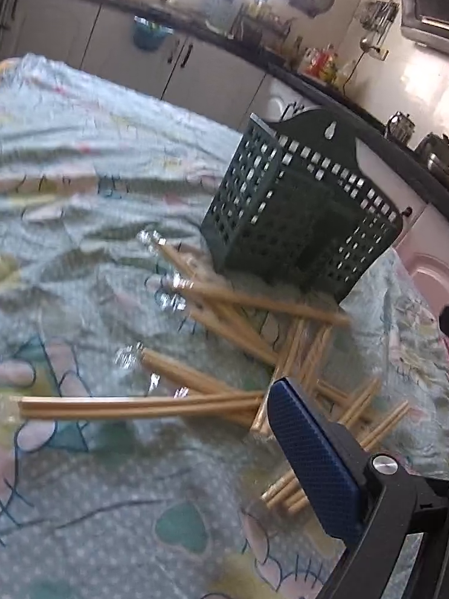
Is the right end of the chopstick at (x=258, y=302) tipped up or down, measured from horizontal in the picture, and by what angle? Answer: 12° down
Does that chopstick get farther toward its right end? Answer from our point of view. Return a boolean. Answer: true
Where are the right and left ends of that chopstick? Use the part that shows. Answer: (x=350, y=322) and (x=164, y=283)
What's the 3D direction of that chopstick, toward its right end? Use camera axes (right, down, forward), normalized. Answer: (0.86, 0.17, 0.47)
